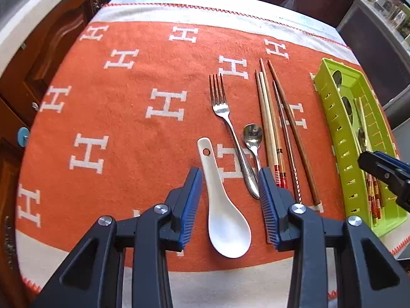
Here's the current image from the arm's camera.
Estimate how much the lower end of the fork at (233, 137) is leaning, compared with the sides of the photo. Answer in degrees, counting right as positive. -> 22
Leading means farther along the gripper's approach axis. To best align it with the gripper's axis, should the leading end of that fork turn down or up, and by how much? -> turn it down by 48°
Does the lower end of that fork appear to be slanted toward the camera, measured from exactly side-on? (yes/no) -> yes
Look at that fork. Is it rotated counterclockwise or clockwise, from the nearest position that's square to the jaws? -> counterclockwise
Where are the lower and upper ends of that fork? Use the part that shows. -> (258, 198) and (209, 75)
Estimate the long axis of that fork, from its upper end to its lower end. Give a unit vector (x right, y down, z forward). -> [0.30, 0.90, -0.31]
